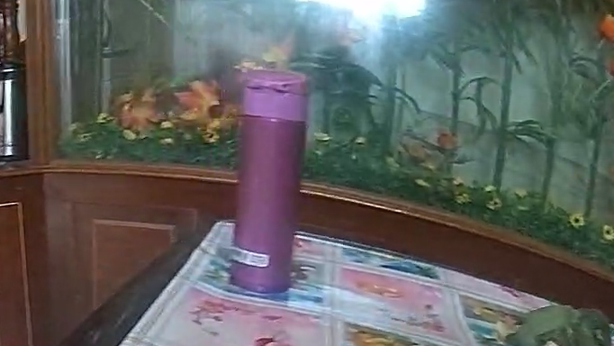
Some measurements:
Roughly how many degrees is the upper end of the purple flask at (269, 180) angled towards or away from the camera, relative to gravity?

away by 1 deg

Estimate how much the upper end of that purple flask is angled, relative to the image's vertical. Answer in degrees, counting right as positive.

4

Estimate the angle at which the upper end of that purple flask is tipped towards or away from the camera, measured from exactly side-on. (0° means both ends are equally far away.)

towards by 8 deg

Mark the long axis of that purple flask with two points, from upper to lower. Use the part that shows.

(275, 69) and (258, 292)

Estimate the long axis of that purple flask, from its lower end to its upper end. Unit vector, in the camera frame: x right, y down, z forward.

x=0.12, y=-0.99, z=-0.11

